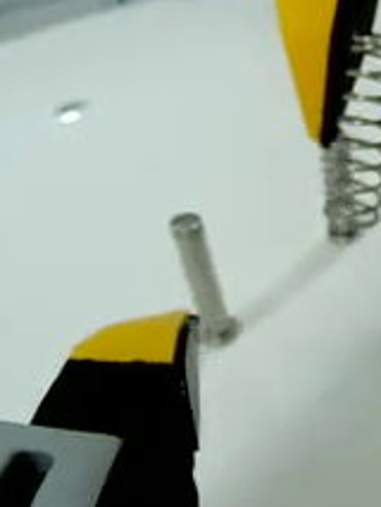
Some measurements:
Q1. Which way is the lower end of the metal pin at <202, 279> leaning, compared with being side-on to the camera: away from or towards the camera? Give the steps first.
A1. Ends: lower <223, 343>; upper <183, 213>
Axis, upper to lower (right, down, forward): [0.22, 0.78, 0.59]
Result: away from the camera

